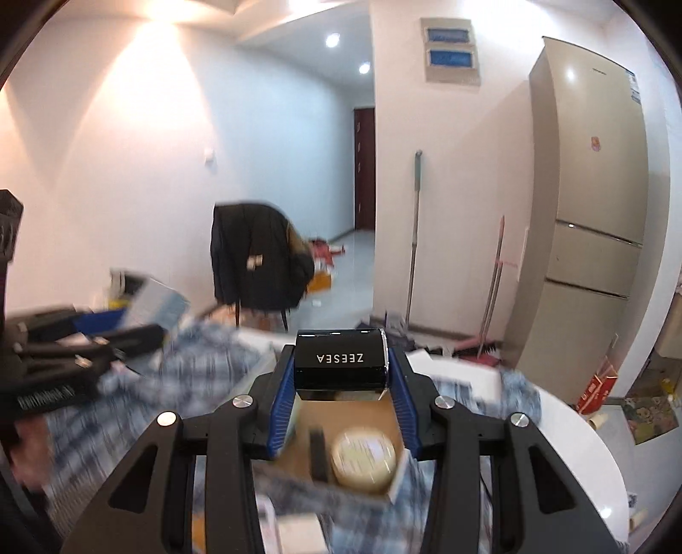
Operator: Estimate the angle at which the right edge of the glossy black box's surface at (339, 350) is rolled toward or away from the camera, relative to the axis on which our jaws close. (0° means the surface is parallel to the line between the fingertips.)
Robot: 0°
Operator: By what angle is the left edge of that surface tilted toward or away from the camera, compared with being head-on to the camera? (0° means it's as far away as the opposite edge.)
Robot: 0°
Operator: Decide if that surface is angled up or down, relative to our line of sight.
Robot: up
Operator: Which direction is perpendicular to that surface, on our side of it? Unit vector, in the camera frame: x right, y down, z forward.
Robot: (0.01, -0.70, -0.71)
